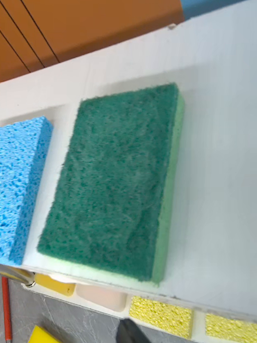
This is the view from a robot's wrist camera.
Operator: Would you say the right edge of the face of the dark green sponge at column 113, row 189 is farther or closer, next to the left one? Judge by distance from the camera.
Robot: closer
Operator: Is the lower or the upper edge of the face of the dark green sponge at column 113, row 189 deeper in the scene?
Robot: upper
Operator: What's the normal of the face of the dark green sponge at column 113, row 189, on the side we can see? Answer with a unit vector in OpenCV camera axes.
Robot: x=-0.30, y=-0.48, z=-0.82
